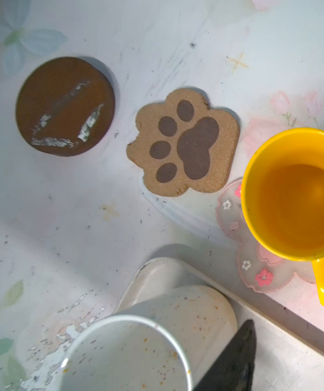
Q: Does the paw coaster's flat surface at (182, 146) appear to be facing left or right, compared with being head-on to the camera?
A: Left
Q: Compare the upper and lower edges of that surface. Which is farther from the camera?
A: Upper
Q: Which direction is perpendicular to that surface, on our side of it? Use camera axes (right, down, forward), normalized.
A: (-0.57, -0.13, -0.81)
